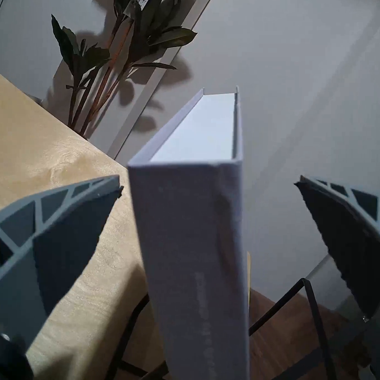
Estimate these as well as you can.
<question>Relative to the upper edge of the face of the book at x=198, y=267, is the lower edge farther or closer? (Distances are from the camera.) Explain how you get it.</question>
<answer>Normal (right, down, forward): (-0.19, 0.47, -0.86)
Result: Farther.</answer>
